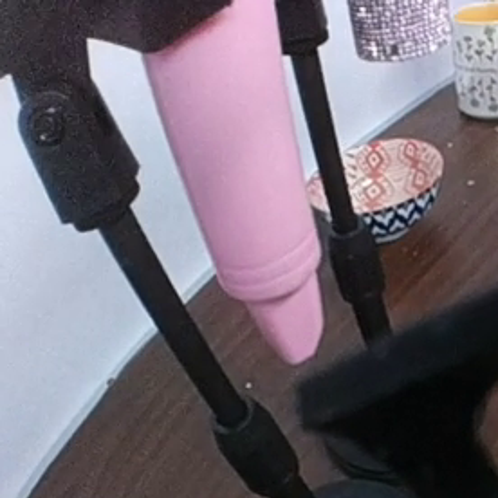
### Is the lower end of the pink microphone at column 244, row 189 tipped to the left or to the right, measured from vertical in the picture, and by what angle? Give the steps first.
Ends: lower column 300, row 362; upper column 201, row 10
Result: to the right by 16°

